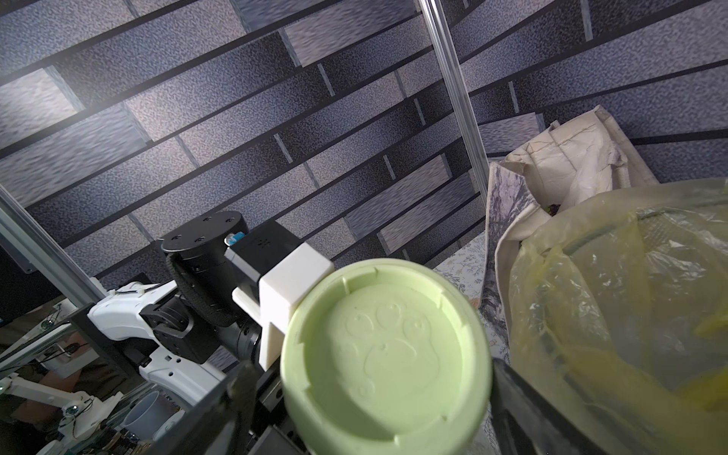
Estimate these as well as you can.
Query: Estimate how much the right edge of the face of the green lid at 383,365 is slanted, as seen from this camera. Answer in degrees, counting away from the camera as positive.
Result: 0
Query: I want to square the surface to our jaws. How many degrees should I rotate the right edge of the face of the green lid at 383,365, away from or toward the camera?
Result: turn it 3 degrees away from the camera
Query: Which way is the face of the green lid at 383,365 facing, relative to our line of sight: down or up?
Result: up
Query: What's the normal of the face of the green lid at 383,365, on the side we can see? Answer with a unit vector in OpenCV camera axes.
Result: [-0.07, -0.60, -0.80]
